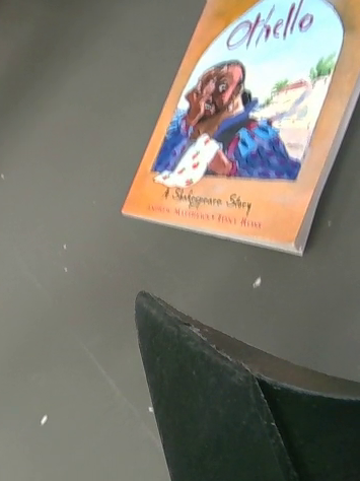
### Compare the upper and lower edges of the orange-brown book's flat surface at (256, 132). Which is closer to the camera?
the lower edge

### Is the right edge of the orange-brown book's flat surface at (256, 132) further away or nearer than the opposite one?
nearer

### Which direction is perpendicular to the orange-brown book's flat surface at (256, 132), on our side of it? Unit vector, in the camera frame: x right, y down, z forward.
(-0.47, -0.33, -0.82)

